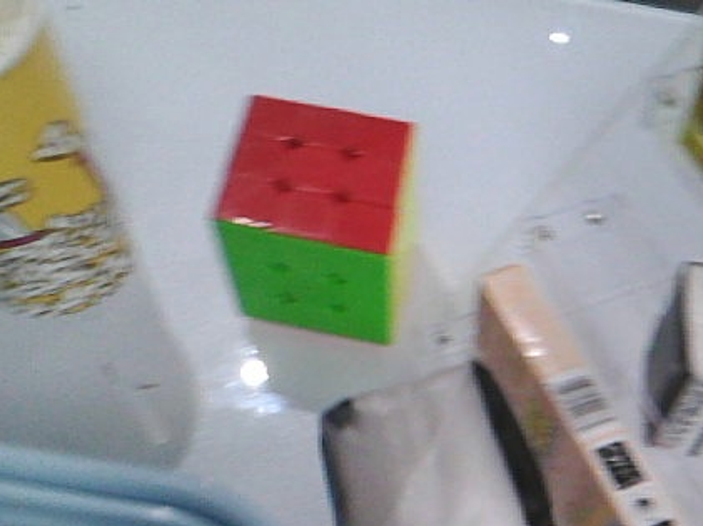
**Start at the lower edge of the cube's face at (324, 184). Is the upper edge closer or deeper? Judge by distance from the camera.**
Deeper

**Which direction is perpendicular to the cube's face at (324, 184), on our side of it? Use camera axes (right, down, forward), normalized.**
(-0.04, -0.59, -0.81)

